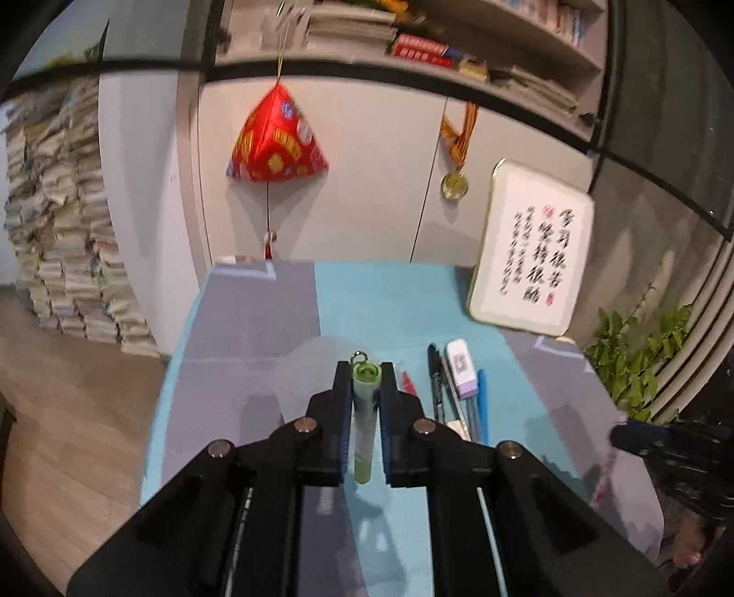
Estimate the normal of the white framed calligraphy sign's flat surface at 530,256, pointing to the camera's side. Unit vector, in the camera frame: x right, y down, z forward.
x=-0.08, y=0.21, z=-0.97
